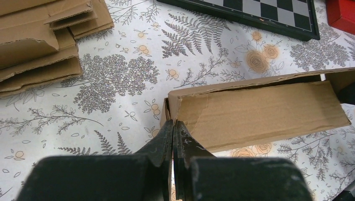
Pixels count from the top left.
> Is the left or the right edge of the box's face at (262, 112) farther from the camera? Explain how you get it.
Normal (right, down, forward): [0.13, -0.23, -0.96]
Result: right
